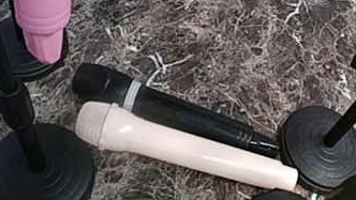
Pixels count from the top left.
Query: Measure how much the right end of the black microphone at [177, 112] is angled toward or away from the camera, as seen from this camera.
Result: 1° away.
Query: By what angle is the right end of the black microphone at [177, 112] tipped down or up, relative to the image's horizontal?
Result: 21° down.
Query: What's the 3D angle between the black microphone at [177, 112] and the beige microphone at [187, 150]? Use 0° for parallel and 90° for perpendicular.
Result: 7°.
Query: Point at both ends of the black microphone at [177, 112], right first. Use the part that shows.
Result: [278, 152] and [75, 73]
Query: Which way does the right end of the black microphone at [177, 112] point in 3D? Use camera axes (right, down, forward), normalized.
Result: (0.93, 0.36, 0.00)
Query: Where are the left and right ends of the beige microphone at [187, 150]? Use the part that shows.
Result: [78, 116] and [297, 181]
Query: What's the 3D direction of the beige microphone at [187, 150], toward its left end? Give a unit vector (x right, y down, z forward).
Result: (-0.95, -0.29, -0.10)
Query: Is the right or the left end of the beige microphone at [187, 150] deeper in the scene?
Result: Right.
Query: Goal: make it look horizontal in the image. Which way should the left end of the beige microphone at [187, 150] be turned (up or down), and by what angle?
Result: Turn it 17° down.
